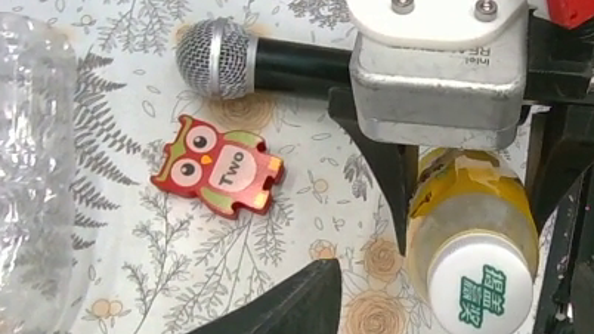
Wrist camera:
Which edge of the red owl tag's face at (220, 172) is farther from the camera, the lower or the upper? The upper edge
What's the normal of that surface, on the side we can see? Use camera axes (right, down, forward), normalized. (-0.03, -0.26, -0.97)
